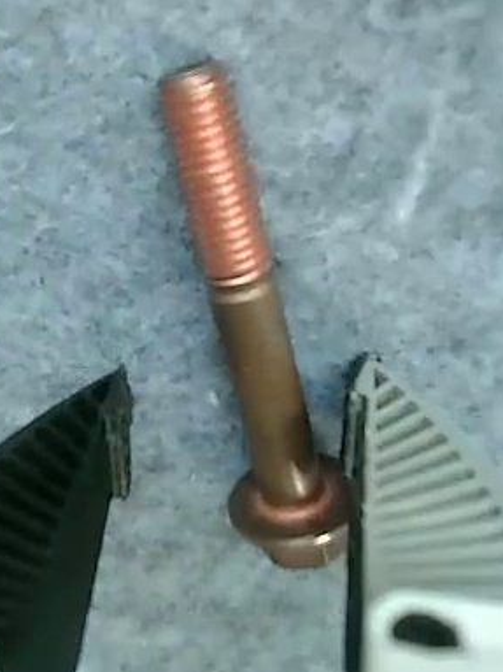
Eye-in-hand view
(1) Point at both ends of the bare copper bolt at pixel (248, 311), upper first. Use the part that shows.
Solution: (190, 66) and (309, 568)
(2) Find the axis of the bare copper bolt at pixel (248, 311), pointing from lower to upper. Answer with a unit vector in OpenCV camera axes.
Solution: (-0.20, -0.85, -0.48)
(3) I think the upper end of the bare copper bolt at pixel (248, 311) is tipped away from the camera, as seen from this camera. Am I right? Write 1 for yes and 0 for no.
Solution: 0
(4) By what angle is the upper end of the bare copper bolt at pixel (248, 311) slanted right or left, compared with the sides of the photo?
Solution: left by 13 deg
